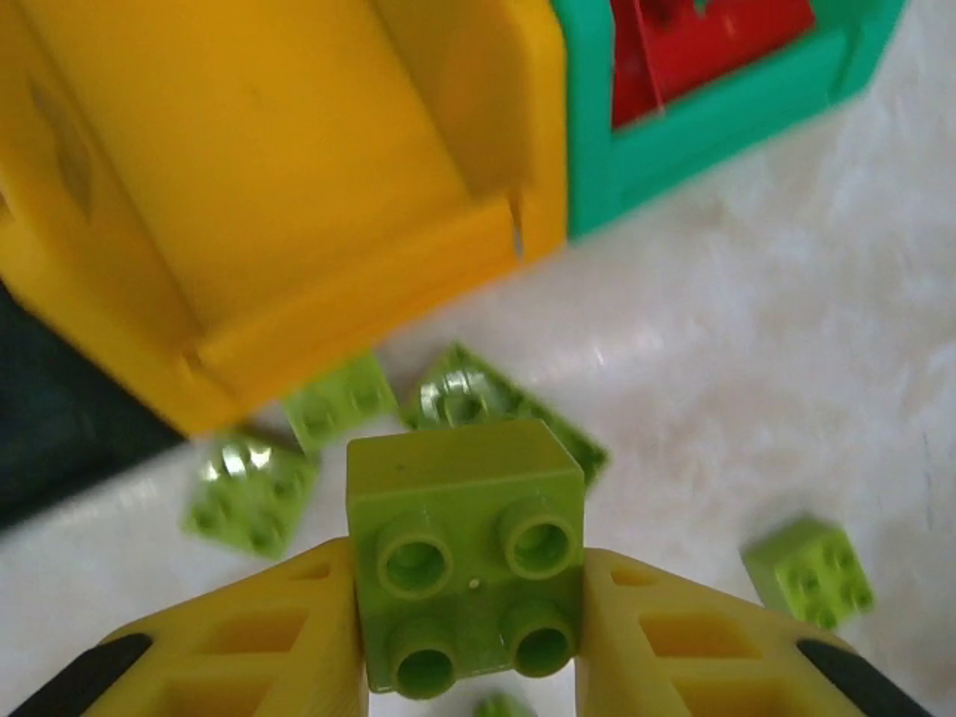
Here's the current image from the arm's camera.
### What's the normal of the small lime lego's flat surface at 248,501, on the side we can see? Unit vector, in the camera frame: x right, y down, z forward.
(0.23, 0.02, -0.97)

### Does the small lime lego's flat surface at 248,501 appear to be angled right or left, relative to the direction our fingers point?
right

